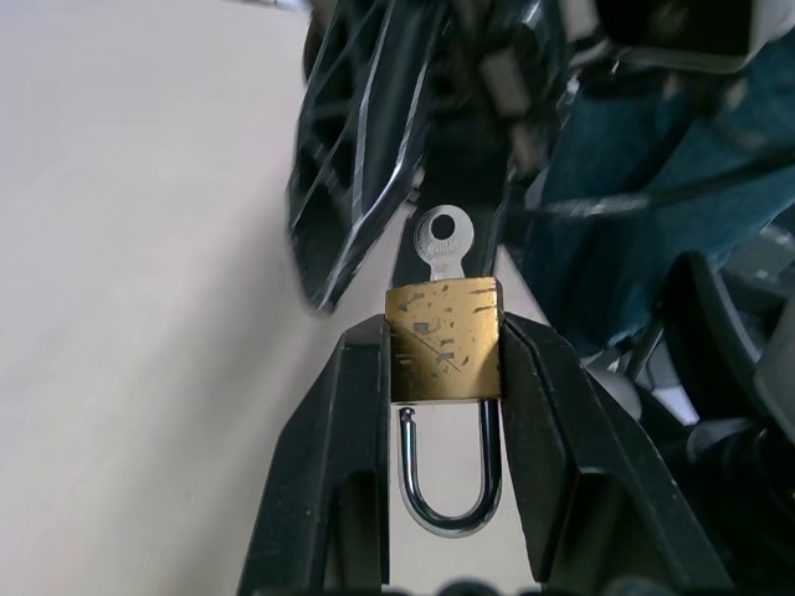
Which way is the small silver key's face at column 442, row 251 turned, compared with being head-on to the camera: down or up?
Up

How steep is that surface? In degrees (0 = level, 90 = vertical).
36 degrees

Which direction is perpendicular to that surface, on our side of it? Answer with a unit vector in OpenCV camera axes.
x=-0.04, y=-0.18, z=-0.98

